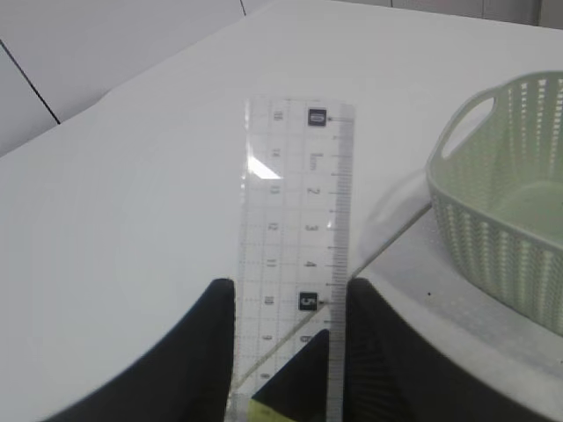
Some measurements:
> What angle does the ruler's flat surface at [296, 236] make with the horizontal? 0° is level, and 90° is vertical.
53 degrees
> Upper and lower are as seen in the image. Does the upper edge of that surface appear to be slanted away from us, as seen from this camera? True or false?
False
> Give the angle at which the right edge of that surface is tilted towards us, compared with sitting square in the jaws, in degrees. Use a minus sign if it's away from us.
0
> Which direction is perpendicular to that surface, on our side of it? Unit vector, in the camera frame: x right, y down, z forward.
x=-0.01, y=0.10, z=-0.99
